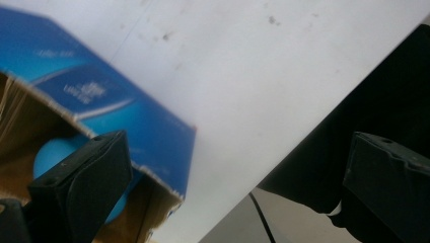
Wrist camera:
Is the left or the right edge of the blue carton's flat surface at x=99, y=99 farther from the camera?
right
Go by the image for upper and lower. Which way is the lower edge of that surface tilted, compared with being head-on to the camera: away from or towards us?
towards
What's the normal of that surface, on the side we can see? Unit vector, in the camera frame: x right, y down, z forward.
(0.66, -0.73, -0.20)
